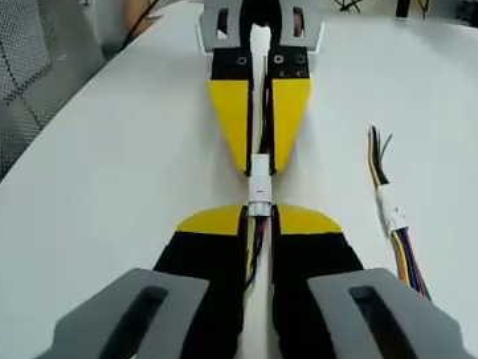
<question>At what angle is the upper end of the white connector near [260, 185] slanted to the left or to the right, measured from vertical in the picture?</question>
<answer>0°</answer>
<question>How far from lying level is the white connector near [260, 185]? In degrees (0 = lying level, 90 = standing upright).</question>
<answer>26°</answer>
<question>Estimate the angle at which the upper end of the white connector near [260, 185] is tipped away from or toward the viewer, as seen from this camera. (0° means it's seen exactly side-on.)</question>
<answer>14° away from the viewer</answer>
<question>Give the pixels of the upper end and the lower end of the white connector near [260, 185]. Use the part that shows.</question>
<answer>[260, 154] and [260, 216]</answer>
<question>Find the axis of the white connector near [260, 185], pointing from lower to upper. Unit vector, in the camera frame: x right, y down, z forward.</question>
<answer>x=0.03, y=-0.96, z=0.26</answer>
